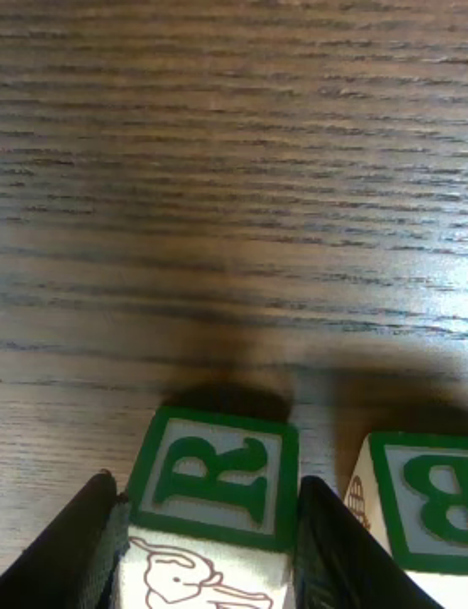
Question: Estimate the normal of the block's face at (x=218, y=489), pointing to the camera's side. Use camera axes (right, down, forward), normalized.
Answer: x=0.07, y=-0.86, z=-0.51

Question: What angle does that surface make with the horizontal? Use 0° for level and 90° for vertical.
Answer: 83°

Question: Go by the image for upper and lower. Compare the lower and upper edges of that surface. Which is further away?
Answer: the upper edge

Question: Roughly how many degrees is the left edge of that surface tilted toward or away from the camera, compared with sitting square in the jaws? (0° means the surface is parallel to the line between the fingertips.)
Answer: 2° toward the camera

